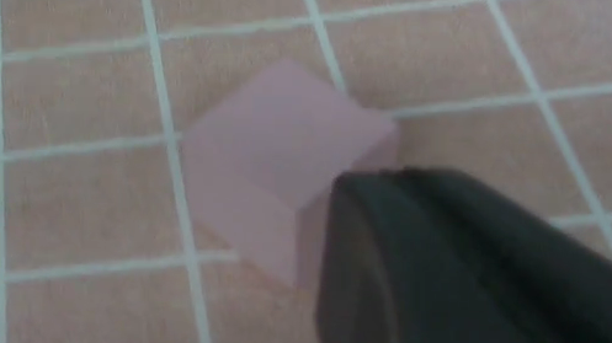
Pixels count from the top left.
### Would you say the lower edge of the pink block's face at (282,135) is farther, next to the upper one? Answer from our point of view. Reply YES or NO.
NO

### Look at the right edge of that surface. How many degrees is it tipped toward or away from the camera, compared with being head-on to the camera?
Away from the camera by 2 degrees.

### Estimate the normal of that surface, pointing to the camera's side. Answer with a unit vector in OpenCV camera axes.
(0.04, -0.62, -0.78)

